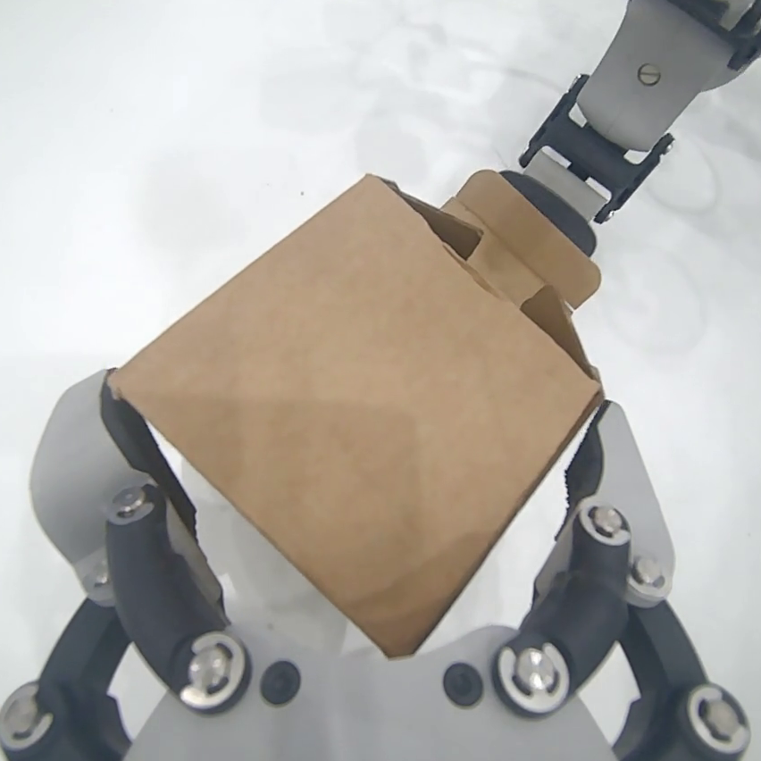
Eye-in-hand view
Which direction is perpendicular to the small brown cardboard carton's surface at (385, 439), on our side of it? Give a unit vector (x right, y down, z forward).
(0.20, -0.16, -0.97)
